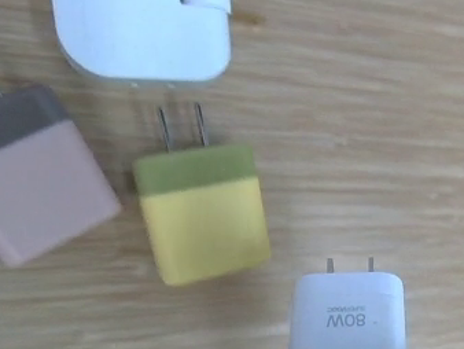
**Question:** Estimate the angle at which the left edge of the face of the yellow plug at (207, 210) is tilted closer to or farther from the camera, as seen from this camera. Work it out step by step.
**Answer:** Normal (right, down, forward): [0.21, -0.03, -0.98]
Result: 10 deg closer

